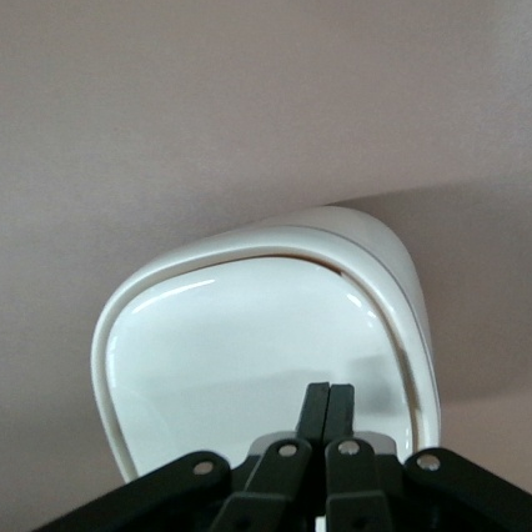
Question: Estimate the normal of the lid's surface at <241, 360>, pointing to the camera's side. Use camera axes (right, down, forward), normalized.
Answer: (-0.28, 0.33, -0.90)

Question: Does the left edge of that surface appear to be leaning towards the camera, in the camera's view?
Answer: no

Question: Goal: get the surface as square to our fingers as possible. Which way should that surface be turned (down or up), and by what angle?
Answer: turn it up by 8 deg

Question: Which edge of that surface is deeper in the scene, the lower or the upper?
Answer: lower

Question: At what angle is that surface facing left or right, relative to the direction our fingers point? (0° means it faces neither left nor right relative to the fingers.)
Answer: left by 5 deg

